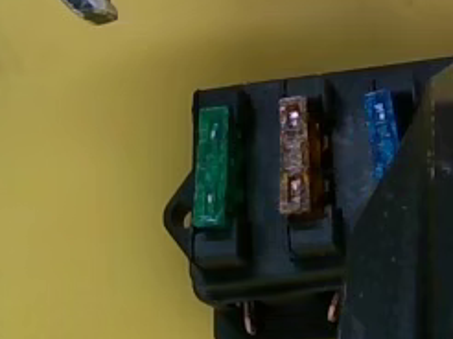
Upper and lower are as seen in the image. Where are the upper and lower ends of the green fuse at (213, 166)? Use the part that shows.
(217, 107) and (210, 227)
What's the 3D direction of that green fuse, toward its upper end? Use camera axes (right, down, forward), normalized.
[0.02, -0.90, 0.44]
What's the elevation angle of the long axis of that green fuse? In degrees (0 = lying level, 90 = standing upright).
8°
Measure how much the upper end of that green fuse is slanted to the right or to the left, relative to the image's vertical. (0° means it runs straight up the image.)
To the right by 3°
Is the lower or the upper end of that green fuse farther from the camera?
The upper end
